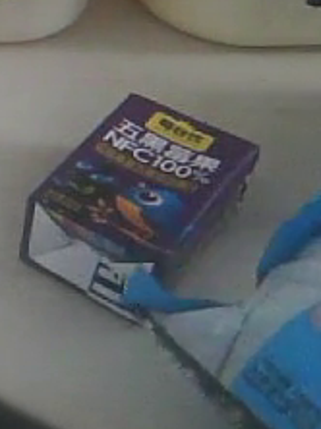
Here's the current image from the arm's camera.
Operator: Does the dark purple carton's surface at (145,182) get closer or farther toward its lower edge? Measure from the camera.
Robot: Closer
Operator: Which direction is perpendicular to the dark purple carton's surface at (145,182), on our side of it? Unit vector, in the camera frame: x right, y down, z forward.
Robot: [0.22, -0.74, -0.64]
